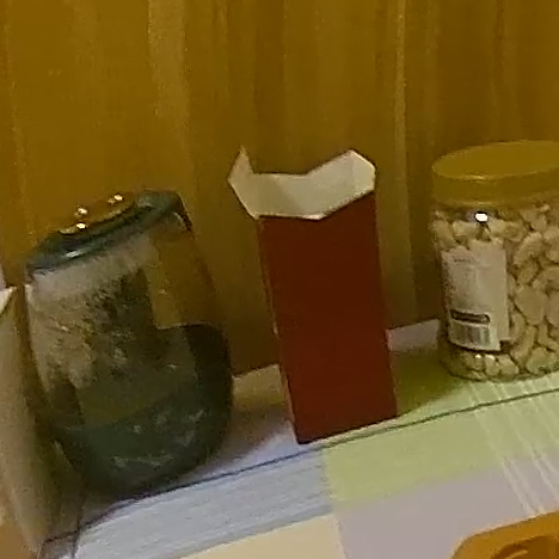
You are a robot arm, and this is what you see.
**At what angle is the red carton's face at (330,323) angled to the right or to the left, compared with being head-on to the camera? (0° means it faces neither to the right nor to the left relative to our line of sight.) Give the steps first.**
Normal (right, down, forward): x=0.05, y=0.31, z=-0.95
Result: 7° to the right

